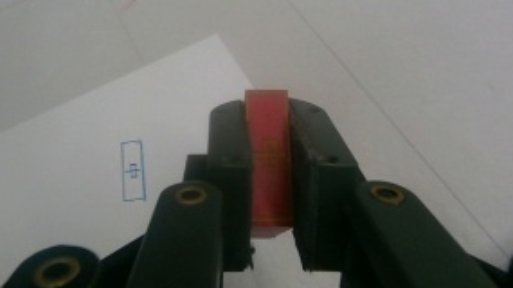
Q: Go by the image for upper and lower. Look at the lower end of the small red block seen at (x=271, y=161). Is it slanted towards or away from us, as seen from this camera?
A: towards
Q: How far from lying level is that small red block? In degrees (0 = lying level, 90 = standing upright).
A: 3 degrees
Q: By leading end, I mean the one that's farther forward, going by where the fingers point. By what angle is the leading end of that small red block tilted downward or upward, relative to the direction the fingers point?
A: up by 46 degrees
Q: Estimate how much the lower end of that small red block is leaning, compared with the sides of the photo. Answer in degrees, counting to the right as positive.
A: 2
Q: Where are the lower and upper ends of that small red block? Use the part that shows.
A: (x=273, y=236) and (x=268, y=90)
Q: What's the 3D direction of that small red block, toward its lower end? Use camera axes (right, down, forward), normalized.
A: (0.01, 0.93, -0.37)
